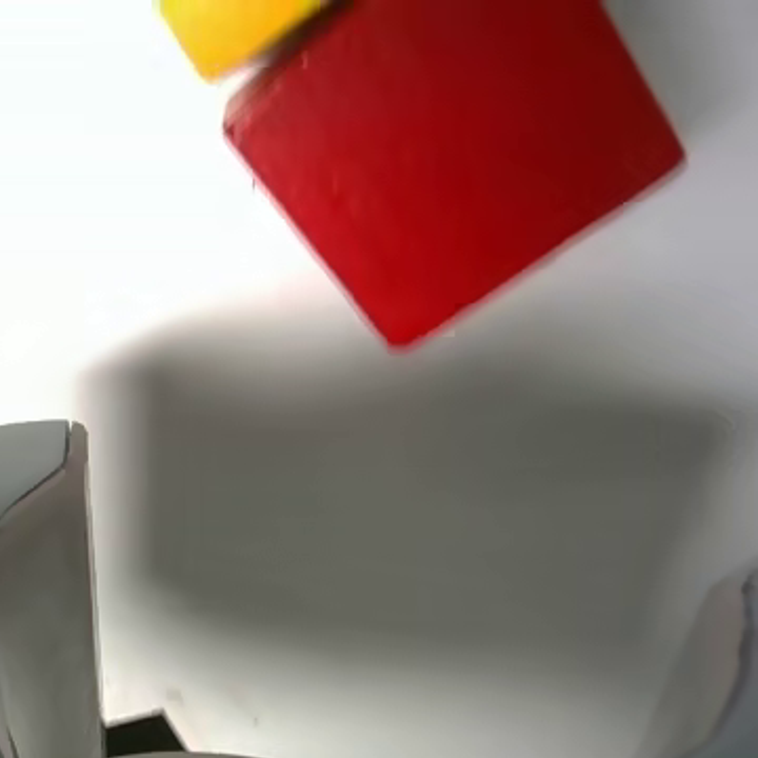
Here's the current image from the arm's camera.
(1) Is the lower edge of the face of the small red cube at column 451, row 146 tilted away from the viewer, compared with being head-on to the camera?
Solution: yep
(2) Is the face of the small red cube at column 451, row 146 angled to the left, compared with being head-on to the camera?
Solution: nope
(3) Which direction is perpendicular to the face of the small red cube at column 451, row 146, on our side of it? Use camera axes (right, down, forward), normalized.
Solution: (0.11, 0.39, -0.91)
